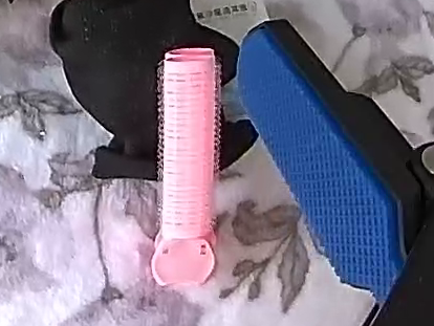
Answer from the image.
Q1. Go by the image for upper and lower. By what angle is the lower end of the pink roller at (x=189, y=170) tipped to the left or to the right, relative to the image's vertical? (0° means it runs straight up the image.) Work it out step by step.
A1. Ends: lower (x=182, y=289); upper (x=189, y=48)
Result: 2 degrees left

